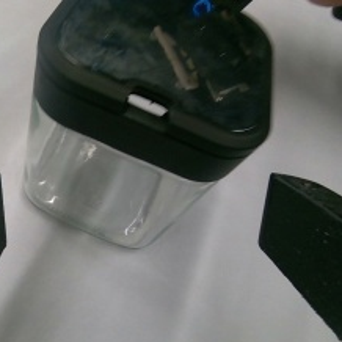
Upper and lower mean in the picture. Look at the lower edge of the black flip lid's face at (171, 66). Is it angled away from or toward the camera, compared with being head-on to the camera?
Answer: toward the camera
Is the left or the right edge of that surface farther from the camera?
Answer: the right edge
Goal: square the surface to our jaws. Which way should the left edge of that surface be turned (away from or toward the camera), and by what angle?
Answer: turn it away from the camera by 13°
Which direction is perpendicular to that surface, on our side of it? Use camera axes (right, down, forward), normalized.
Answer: (0.39, -0.52, -0.76)
